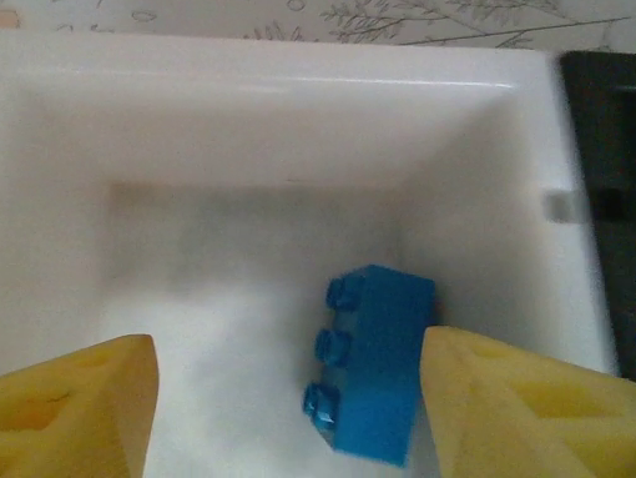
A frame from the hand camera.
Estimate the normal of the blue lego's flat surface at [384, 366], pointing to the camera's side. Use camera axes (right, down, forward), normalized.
x=0.08, y=-0.16, z=-0.98
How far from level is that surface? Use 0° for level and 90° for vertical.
5°
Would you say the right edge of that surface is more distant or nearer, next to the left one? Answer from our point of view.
More distant
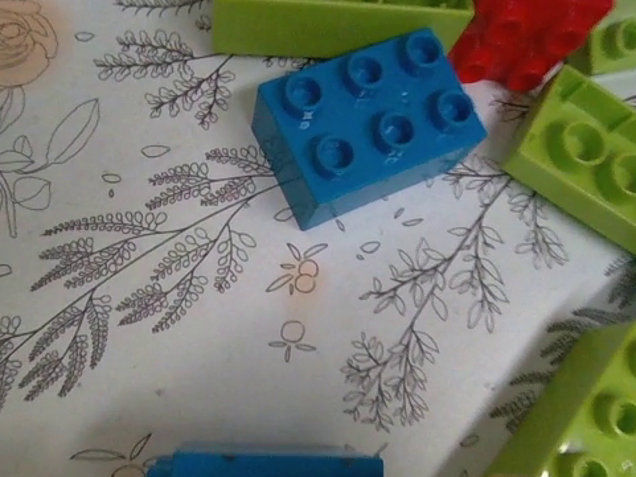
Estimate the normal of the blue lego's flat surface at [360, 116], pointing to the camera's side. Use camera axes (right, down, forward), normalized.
x=0.23, y=-0.29, z=-0.93
